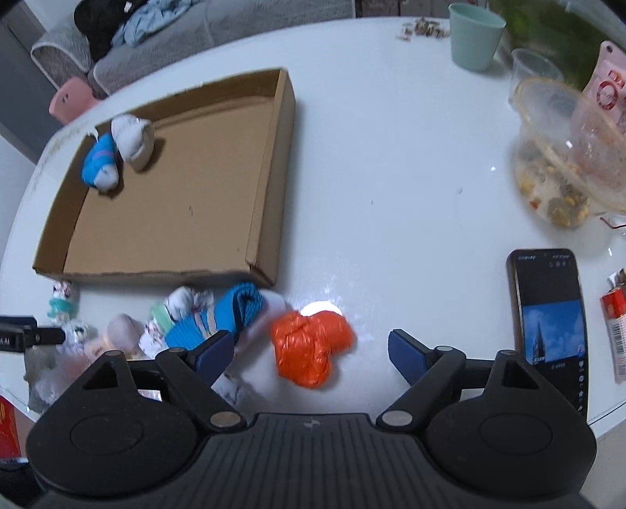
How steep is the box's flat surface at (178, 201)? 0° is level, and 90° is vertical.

1 degree

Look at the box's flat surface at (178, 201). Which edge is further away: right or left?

left

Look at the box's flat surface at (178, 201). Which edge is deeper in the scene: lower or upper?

upper

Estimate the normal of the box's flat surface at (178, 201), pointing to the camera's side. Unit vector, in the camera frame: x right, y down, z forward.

x=-0.19, y=-0.37, z=-0.91

